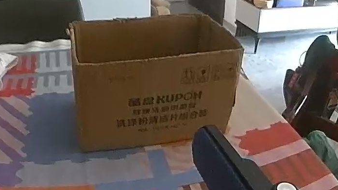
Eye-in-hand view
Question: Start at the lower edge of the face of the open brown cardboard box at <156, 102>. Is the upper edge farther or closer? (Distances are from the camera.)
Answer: Closer

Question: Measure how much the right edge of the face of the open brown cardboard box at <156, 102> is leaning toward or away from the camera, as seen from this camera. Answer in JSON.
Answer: {"direction": "away", "degrees": 18}

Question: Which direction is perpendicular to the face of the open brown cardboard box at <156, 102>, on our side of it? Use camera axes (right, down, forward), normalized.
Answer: (0.28, 0.57, -0.77)

